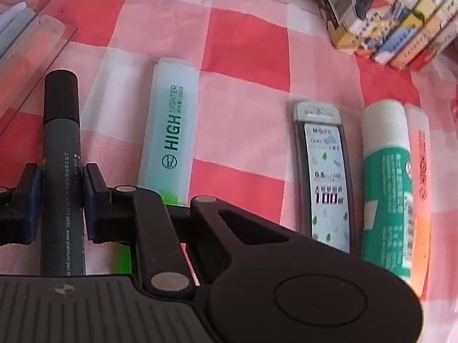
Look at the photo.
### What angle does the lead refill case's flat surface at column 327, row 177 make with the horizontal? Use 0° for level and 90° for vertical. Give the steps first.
Normal (right, down, forward): x=0.26, y=-0.39, z=-0.88
Up: x=0.30, y=-0.35, z=-0.88
Result: 3 degrees

